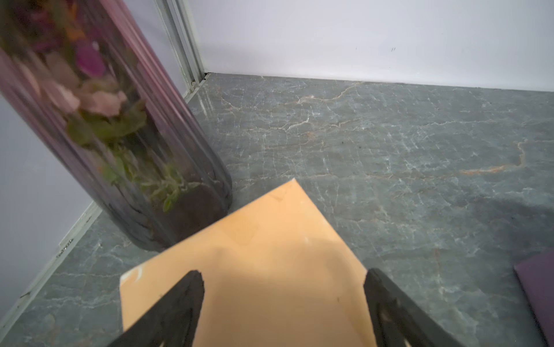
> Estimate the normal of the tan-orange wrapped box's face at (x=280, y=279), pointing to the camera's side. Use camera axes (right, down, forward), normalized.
x=-0.04, y=-0.63, z=-0.77
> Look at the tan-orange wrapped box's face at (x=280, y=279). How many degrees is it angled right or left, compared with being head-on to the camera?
2 degrees left.
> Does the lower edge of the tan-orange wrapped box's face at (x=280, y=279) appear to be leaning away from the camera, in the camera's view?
No.
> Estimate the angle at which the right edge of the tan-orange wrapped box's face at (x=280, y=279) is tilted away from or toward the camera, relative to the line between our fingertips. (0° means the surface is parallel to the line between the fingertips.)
2 degrees toward the camera.
